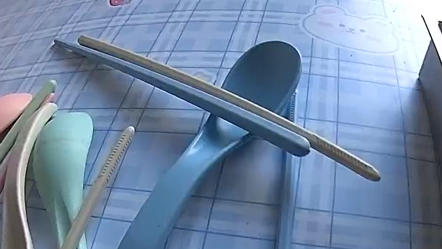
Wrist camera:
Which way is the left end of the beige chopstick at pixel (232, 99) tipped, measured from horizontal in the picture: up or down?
Up

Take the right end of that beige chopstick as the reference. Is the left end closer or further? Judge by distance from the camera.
Further

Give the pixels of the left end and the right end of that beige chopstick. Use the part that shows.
(78, 37) and (381, 175)

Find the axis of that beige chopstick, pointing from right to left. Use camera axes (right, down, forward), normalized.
x=-0.74, y=-0.39, z=0.55

